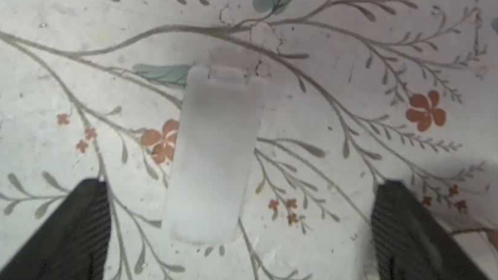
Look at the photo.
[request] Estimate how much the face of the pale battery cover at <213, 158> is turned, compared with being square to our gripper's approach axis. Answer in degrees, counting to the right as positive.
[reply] 4
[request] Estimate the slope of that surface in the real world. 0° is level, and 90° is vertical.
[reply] 0 degrees
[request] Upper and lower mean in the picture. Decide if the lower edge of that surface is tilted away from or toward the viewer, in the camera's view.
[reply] away
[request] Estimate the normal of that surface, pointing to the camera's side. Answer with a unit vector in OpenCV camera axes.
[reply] [0.08, 0.50, -0.86]
